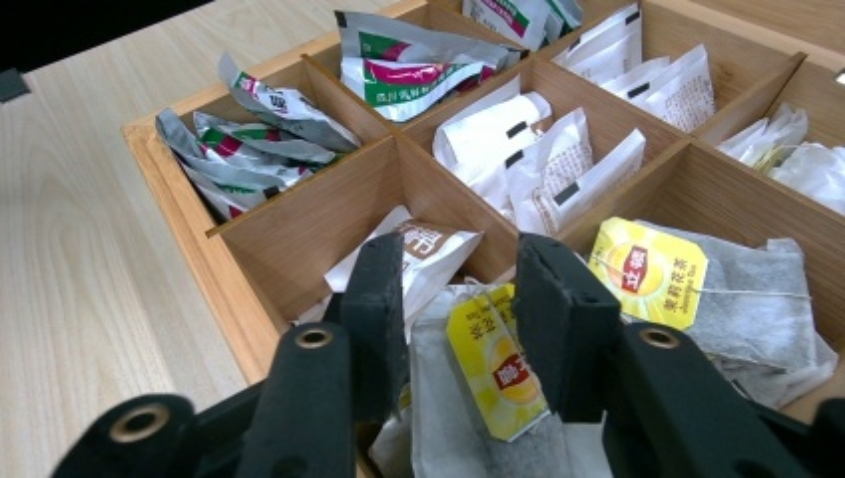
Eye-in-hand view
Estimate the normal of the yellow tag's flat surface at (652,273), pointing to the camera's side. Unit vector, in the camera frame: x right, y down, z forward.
(-0.05, -0.31, -0.95)
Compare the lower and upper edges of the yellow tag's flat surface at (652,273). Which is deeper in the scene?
The upper edge
